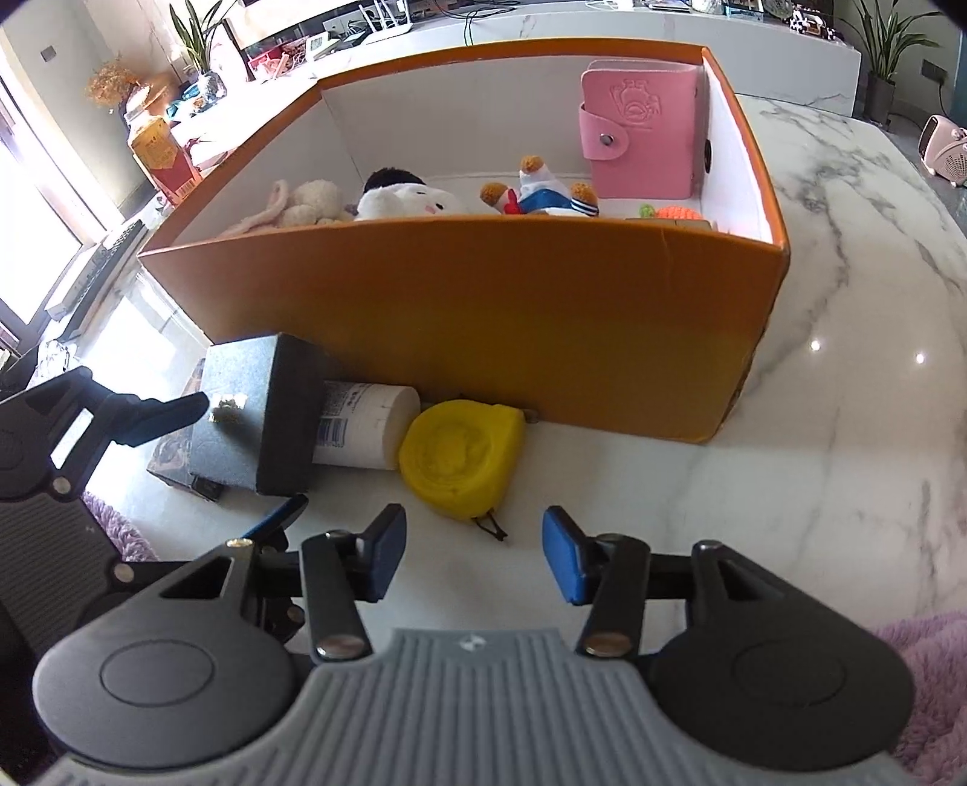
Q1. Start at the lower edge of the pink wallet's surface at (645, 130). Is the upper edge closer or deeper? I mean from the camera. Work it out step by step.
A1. Normal (right, down, forward): [-0.17, 0.84, -0.51]
Result: closer

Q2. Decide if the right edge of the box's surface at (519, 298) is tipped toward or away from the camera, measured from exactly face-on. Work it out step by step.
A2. Normal (right, down, forward): [-0.28, 0.83, -0.48]
Result: toward

